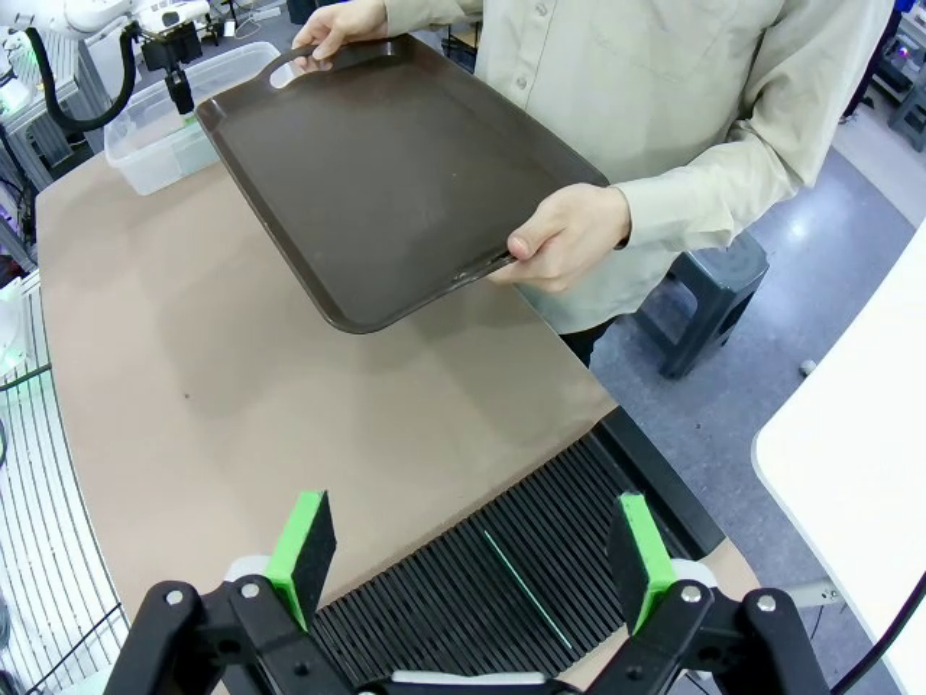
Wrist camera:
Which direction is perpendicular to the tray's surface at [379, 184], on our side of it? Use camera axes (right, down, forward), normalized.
x=0.07, y=-0.50, z=-0.86

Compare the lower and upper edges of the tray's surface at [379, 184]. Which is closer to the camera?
Lower.

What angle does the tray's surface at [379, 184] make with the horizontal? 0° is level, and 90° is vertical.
3 deg.

